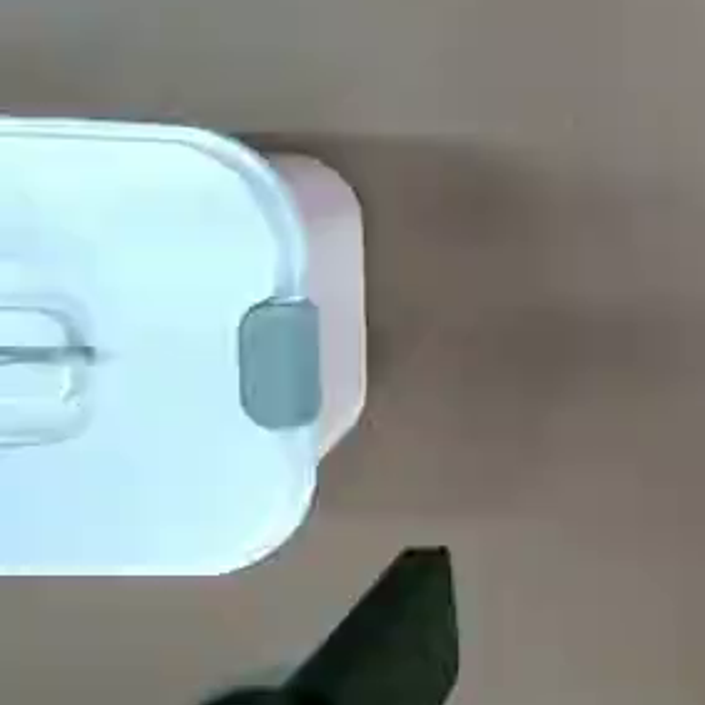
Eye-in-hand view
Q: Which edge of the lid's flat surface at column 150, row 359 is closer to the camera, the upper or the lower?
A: upper
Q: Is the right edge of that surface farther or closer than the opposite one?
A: closer
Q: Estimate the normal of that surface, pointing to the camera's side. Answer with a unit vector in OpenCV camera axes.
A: (-0.41, 0.26, -0.87)
